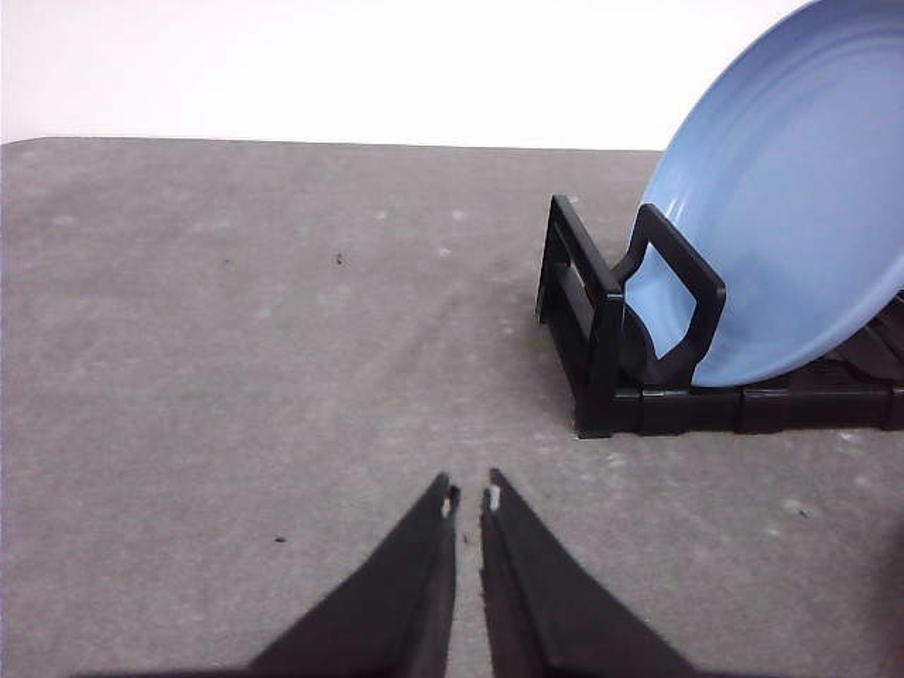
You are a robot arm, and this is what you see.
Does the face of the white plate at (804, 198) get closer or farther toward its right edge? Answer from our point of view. Closer.
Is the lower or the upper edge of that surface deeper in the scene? Upper.
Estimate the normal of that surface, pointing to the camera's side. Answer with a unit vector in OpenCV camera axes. [-0.92, -0.31, -0.25]
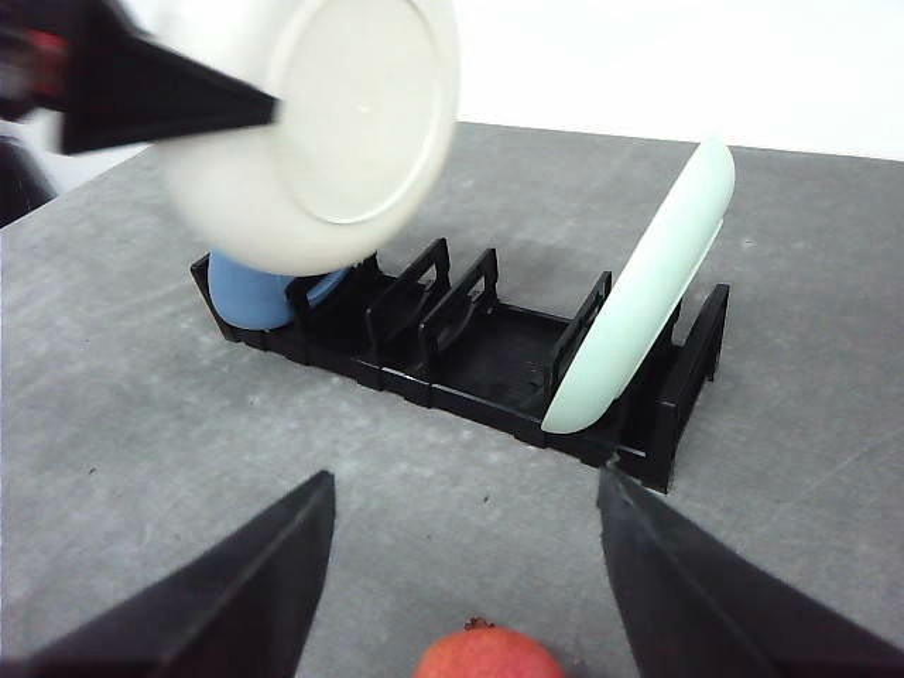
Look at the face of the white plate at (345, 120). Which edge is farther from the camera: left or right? Right.
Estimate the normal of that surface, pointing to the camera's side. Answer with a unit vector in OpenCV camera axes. [0.67, 0.45, -0.59]
